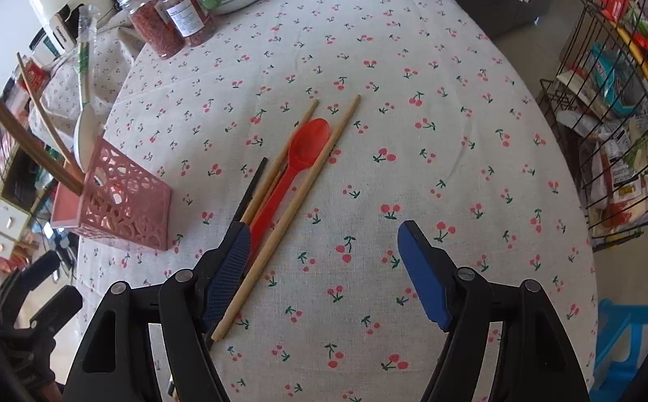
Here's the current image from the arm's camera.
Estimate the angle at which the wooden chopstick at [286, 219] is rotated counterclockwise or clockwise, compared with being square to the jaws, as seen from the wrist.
Clockwise by 34 degrees.
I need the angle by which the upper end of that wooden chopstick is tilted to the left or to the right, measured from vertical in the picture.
To the right by 30 degrees.
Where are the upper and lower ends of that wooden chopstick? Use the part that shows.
[359, 95] and [215, 341]
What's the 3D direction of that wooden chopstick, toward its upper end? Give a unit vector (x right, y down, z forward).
[0.48, -0.86, 0.20]
